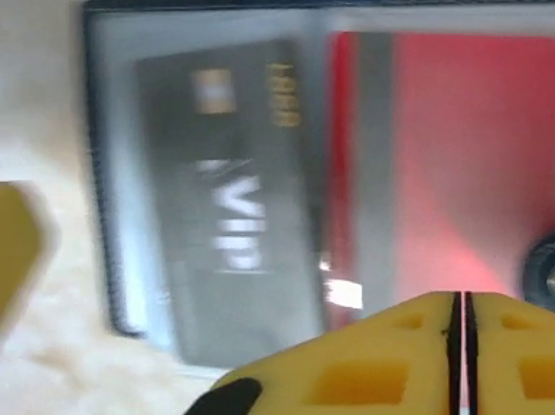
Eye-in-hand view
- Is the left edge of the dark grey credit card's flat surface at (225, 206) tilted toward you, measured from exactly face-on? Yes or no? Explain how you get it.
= Normal (right, down, forward): [-0.59, 0.28, -0.76]
Result: No
